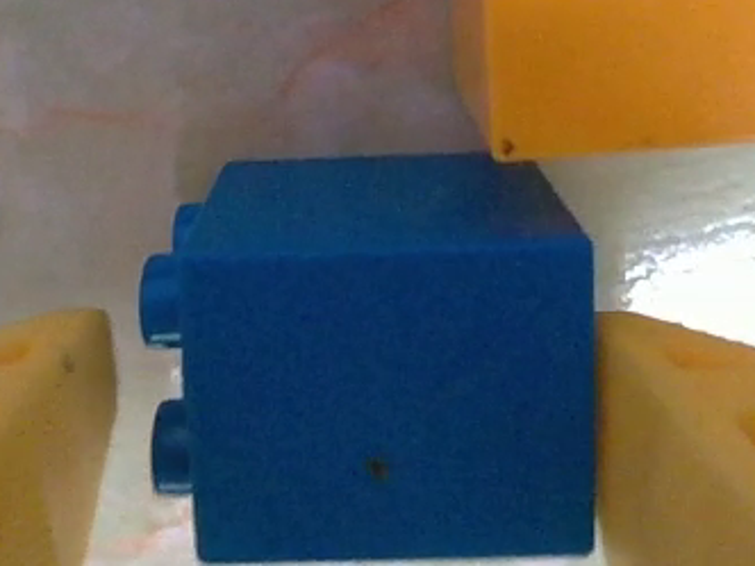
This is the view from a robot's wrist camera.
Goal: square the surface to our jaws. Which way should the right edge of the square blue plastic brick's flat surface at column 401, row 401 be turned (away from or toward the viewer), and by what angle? Turn it 2° toward the viewer
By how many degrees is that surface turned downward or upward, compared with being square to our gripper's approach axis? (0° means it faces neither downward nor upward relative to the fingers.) 25° up
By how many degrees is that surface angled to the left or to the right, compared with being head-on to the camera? 5° right
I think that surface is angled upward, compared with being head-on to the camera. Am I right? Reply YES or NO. NO
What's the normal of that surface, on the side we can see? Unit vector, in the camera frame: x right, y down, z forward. x=0.06, y=0.35, z=-0.94
